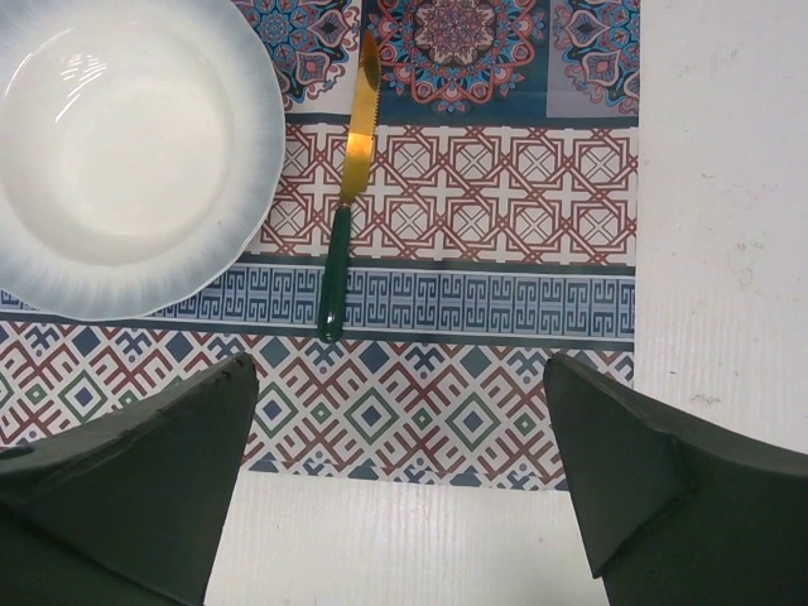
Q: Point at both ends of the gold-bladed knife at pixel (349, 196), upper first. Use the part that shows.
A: (377, 34) and (325, 342)
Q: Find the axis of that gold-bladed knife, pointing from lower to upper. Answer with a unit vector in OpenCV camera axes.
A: (0.15, -0.98, 0.08)
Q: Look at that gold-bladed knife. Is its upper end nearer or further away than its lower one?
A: further away
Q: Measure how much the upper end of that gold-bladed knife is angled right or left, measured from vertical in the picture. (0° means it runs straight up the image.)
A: right by 10 degrees
